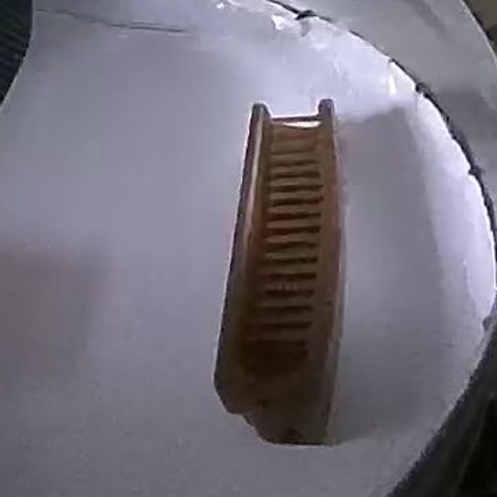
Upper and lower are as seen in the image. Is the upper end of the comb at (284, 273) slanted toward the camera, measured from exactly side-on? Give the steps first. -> Ends: upper (294, 99); lower (274, 444)
Axis, lower to upper (right, down, forward): [0.08, -0.81, 0.57]
Result: no
